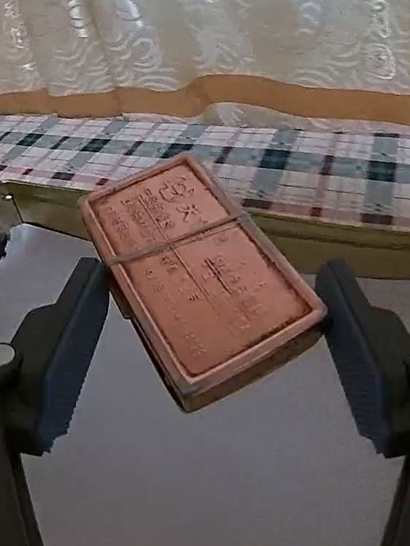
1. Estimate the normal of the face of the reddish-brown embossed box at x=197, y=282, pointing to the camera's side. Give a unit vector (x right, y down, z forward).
(-0.07, -0.55, -0.84)
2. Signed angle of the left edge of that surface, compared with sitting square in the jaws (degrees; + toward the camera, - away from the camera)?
-4
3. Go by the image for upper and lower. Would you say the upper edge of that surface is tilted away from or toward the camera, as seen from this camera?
away
